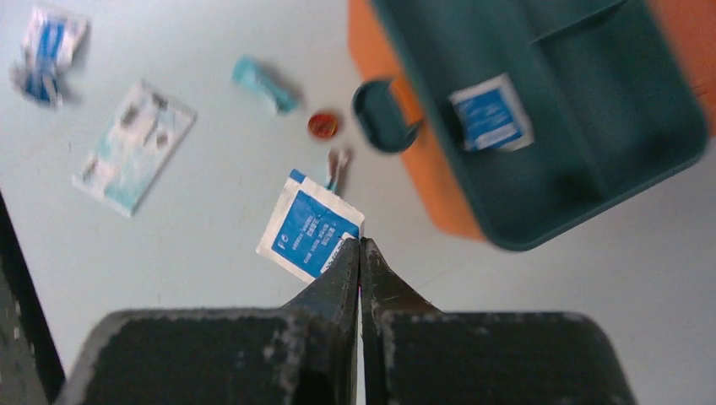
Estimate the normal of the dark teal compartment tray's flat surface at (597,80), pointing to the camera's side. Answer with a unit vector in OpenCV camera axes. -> x=0.07, y=-0.08, z=-0.99
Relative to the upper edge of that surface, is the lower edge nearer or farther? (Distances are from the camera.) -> Nearer
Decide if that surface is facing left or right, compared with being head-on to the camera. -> Right
